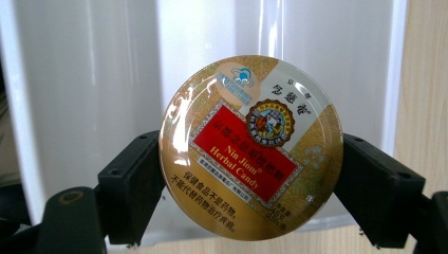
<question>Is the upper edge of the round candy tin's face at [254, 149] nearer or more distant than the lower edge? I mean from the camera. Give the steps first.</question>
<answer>Normal (right, down, forward): x=0.02, y=0.08, z=-1.00
Result: Nearer.</answer>
